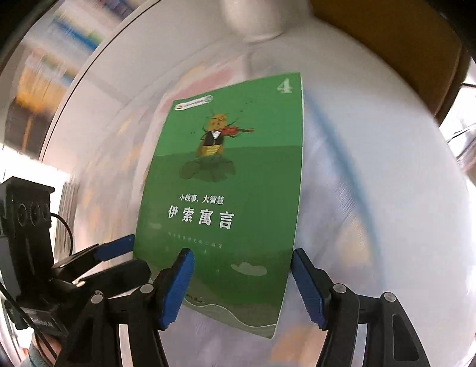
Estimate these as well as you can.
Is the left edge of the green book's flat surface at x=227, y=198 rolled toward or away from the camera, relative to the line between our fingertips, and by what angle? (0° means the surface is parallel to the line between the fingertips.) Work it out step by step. Normal (right, down, forward): [-0.42, -0.32, -0.85]
Line between the fingertips: [1.00, 0.00, 0.00]
Result: Away from the camera by 24 degrees
